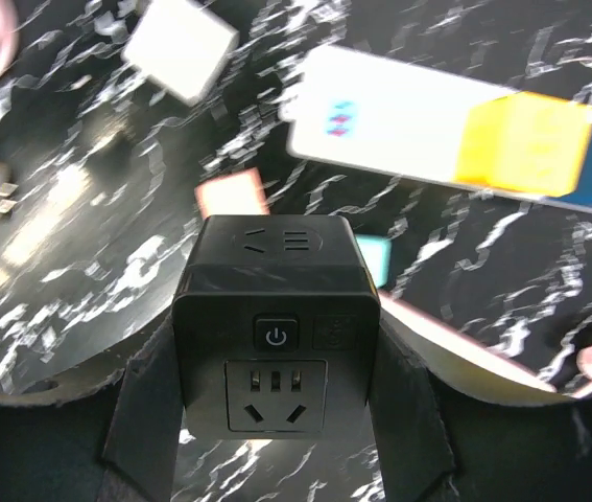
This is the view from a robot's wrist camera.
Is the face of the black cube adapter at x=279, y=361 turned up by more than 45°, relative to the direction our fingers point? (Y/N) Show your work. Normal (right, down, forward): x=0.02, y=0.37, z=-0.93
Fingers: x=-0.03, y=-0.76, z=0.65
Result: N
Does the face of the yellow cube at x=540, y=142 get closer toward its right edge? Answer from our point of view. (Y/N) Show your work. Normal (right, down, forward): x=0.08, y=0.15, z=-0.99
Result: N
